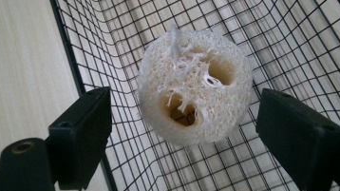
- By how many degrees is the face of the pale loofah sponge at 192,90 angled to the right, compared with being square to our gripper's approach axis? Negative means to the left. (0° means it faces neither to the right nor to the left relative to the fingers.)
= -2
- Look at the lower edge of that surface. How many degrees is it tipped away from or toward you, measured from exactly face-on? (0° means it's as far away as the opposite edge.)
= away by 5 deg
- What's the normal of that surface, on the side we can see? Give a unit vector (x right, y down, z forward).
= [0.00, 0.12, -0.99]
